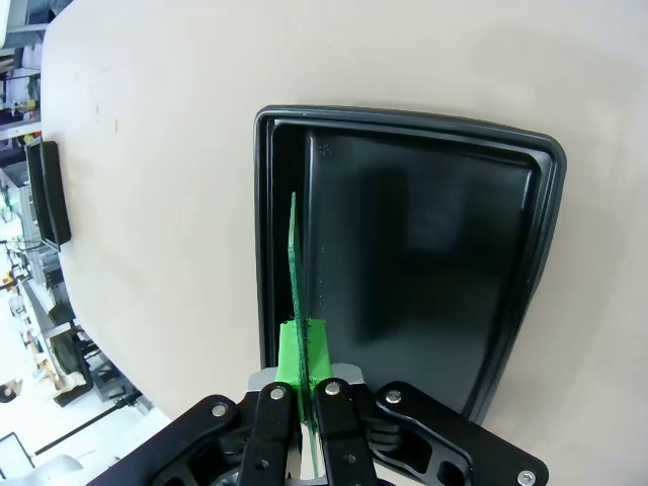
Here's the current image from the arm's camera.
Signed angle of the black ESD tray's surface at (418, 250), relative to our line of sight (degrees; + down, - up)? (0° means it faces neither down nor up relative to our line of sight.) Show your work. Normal (right, down, forward): x=-0.57, y=0.27, z=-0.78
Result: 18
